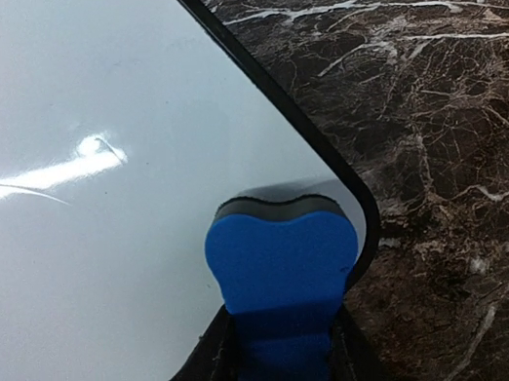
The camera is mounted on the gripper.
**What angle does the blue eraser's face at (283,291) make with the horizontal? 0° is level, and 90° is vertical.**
42 deg

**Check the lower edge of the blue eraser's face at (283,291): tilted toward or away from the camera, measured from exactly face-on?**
away

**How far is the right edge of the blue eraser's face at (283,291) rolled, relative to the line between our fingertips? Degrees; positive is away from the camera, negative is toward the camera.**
3

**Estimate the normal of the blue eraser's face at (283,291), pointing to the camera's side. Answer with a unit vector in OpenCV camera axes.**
[-0.04, 0.19, -0.98]

